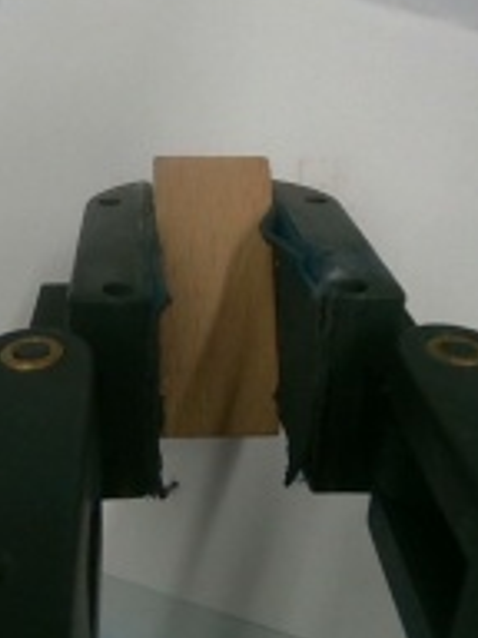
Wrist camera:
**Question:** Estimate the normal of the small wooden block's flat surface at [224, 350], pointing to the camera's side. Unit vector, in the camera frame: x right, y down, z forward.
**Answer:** (0.13, 0.05, -0.99)

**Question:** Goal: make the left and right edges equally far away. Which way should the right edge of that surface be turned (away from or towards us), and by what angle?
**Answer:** turn it towards us by 6°

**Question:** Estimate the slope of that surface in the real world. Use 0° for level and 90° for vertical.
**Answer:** 11°

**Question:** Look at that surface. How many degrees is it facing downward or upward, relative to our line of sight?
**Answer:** down by 5°

